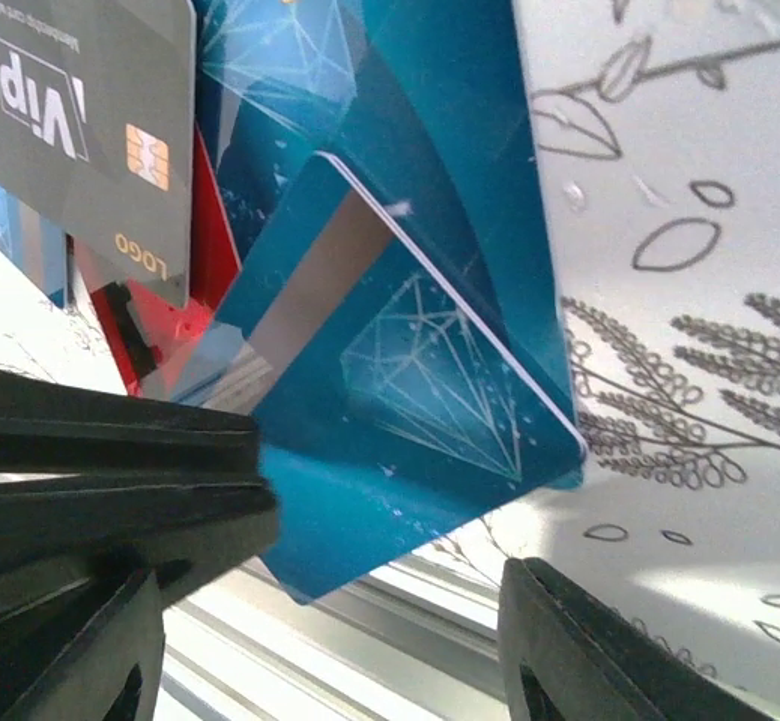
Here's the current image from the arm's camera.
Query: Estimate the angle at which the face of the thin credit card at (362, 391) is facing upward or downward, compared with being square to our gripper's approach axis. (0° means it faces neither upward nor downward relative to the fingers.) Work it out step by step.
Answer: Normal (right, down, forward): x=-0.53, y=0.40, z=-0.75
Fingers: x=-0.06, y=-0.42, z=0.91
Result: downward by 4 degrees
